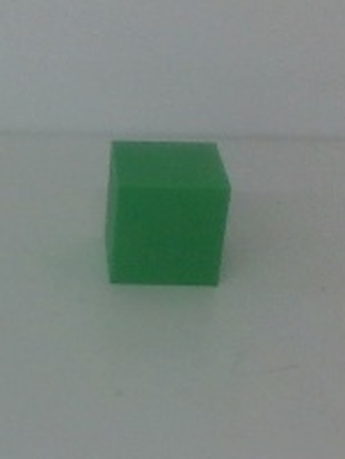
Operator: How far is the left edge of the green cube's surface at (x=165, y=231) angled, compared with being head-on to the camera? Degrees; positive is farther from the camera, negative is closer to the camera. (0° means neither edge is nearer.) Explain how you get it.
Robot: Normal (right, down, forward): [0.04, 0.49, -0.87]
Result: -3
